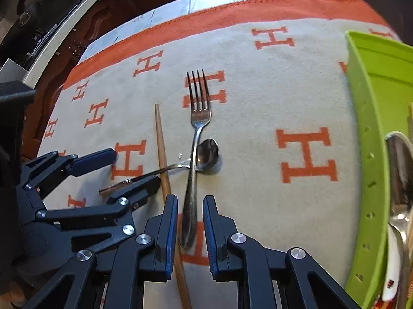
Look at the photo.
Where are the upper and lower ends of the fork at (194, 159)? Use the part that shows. (202, 69) and (186, 248)
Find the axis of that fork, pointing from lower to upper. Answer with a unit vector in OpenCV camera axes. (0.06, -0.94, 0.35)
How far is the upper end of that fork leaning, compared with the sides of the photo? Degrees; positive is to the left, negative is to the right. -5
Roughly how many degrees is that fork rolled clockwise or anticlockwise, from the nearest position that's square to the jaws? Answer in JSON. {"direction": "clockwise", "degrees": 6}
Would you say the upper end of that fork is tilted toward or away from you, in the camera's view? away
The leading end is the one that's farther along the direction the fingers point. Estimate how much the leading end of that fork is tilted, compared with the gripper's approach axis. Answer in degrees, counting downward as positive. -55
